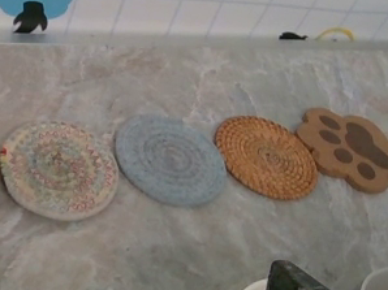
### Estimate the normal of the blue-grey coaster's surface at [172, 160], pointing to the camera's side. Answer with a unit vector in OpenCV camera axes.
(0.35, -0.66, -0.67)

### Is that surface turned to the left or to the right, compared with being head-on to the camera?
Right.

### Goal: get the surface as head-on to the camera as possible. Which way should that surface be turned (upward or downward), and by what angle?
Turn it 42° down.

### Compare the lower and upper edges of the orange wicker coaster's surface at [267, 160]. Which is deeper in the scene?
Upper.

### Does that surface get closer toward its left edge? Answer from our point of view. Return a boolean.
True

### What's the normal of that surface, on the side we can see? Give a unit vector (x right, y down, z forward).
(0.36, -0.65, -0.67)

